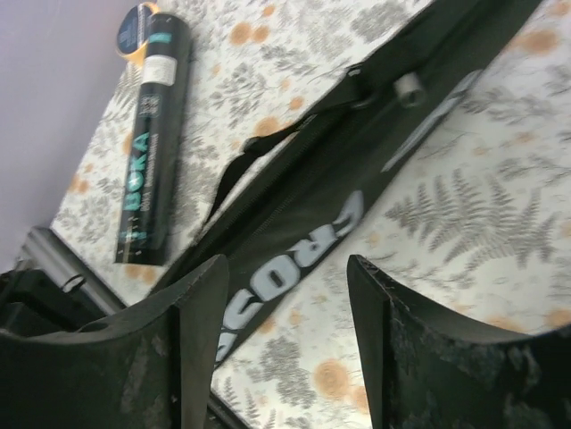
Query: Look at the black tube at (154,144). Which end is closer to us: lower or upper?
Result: lower
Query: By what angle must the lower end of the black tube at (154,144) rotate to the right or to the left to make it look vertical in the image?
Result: turn it 8° right
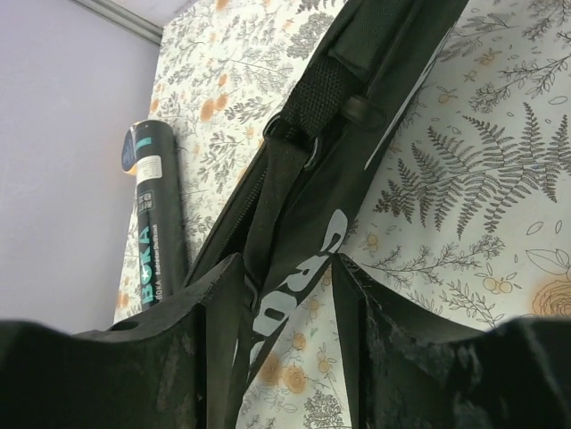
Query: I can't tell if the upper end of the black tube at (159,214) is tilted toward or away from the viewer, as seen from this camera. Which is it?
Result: away
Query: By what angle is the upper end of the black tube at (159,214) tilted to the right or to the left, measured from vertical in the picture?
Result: 4° left
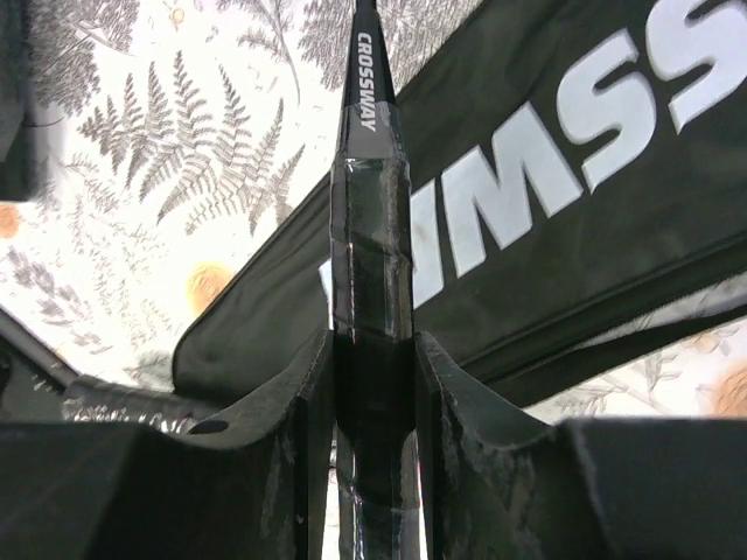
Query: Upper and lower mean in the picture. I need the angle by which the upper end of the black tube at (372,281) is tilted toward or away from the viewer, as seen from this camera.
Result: 4° away
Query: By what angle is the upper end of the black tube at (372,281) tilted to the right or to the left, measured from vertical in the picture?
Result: 2° left
